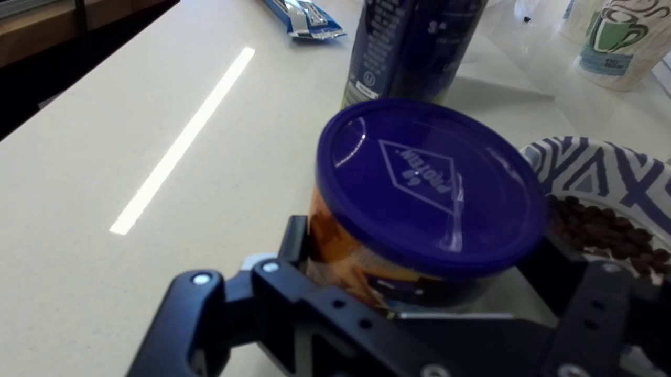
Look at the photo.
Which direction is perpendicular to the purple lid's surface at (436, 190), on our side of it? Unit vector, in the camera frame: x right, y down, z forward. (0.15, -0.67, -0.73)
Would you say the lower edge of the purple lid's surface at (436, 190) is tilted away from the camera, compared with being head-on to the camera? No.
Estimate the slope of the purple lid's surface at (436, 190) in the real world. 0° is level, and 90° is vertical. 2 deg.
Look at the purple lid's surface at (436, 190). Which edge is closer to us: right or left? Left.
